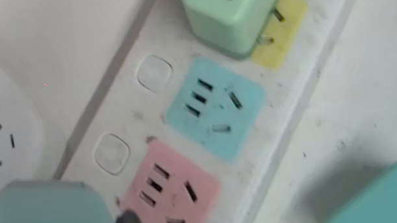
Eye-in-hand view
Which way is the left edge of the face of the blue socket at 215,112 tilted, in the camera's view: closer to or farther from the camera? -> farther
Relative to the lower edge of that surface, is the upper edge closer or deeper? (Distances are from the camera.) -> deeper
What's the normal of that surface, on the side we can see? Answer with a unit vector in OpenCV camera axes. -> [-0.20, -0.20, -0.96]
